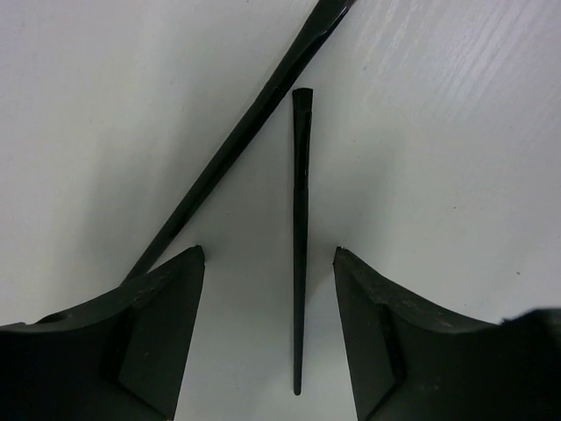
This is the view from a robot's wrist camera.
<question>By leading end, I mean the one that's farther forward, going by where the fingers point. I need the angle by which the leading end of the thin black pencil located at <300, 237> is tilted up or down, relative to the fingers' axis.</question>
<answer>67 deg up</answer>
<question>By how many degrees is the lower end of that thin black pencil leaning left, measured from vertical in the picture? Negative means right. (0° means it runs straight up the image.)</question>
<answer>1</answer>
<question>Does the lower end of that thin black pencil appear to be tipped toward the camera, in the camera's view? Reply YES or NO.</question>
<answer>NO</answer>
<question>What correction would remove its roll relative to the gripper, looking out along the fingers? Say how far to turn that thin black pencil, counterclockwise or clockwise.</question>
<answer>0 deg</answer>
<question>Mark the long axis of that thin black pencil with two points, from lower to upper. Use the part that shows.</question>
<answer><298, 395> and <302, 89></answer>
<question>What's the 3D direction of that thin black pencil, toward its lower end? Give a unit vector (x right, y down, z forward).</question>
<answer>[0.02, 0.89, 0.46]</answer>
